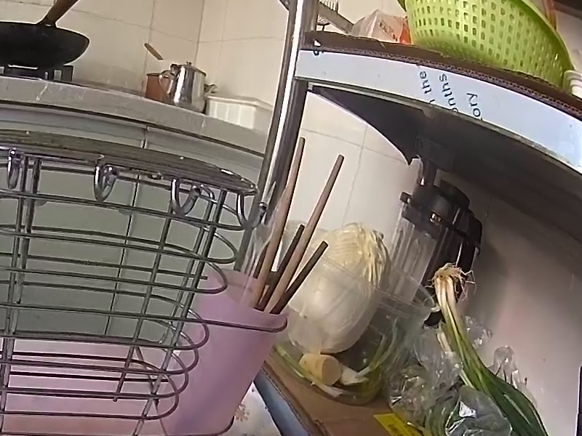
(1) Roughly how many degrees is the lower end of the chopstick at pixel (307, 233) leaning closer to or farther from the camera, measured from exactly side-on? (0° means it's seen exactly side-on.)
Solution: closer to the camera by 17 degrees
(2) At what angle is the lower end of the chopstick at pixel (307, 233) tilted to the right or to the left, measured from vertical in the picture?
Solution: to the left by 25 degrees
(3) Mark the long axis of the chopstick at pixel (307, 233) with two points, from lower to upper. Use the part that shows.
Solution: (268, 310) and (342, 155)
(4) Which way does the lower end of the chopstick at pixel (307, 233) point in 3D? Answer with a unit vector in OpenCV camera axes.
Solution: [-0.45, 0.84, -0.29]
